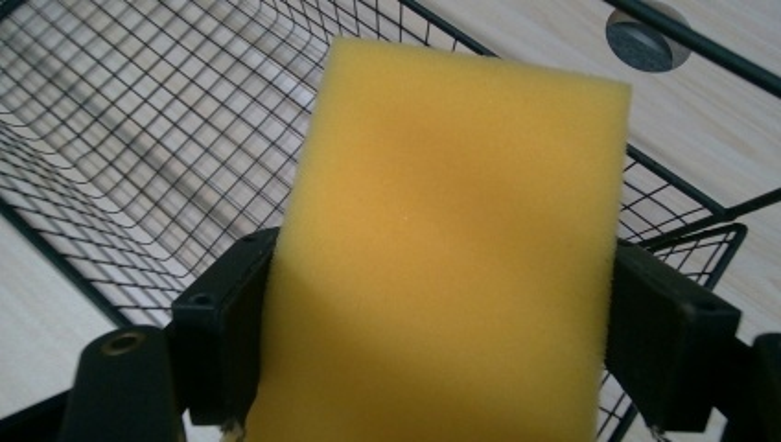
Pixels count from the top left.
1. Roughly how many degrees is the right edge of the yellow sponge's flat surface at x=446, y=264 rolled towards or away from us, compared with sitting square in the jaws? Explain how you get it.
Normal (right, down, forward): (-0.04, -0.11, -0.99)
Line between the fingertips: (1.00, 0.01, 0.01)
Result: Towards us by 3°
